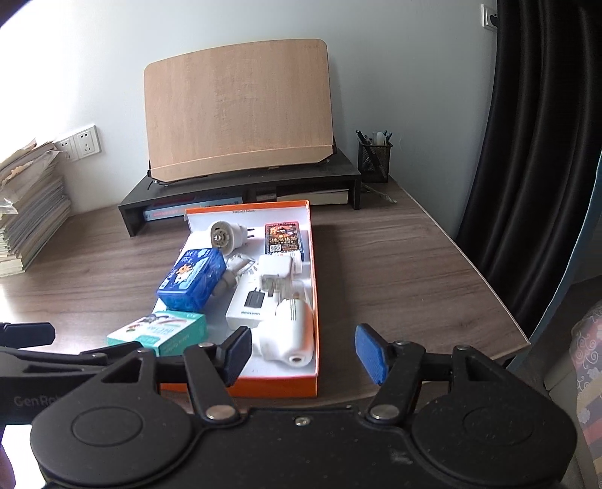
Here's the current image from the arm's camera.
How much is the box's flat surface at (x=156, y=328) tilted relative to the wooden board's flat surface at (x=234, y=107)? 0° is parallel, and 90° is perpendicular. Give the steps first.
Normal (right, down, forward): (-0.01, -1.00, -0.07)
Other normal: (0.09, 0.34, -0.94)
Result: 74 deg
